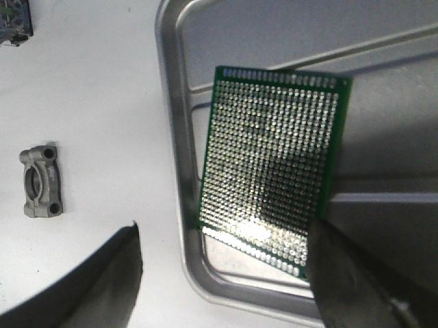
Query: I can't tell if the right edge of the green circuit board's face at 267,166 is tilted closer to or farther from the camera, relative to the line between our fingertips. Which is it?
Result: closer
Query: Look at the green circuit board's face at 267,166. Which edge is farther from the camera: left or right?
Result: left
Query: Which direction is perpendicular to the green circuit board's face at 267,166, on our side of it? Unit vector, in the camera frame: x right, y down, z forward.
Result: [-0.60, 0.10, -0.79]
